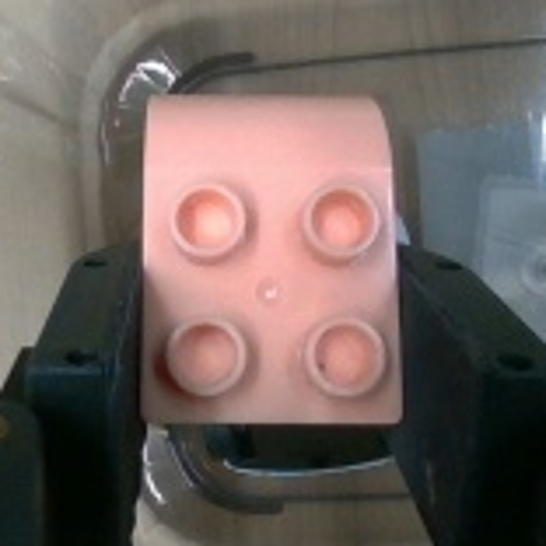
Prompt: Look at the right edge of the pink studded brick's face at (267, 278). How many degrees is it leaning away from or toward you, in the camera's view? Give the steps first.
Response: Normal (right, down, forward): (0.09, -0.17, -0.98)
Result: 5° away

